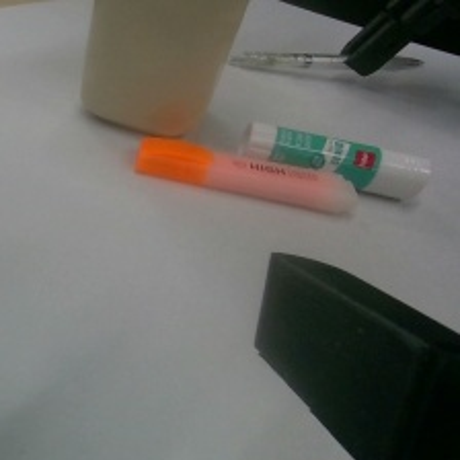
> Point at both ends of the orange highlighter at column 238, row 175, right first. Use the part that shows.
column 357, row 199 and column 138, row 154
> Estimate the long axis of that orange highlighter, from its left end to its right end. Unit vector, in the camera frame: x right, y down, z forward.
x=0.94, y=0.24, z=0.26
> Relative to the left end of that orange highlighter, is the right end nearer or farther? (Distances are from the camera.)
farther
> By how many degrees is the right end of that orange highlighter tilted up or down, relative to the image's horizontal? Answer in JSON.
{"direction": "down", "degrees": 12}
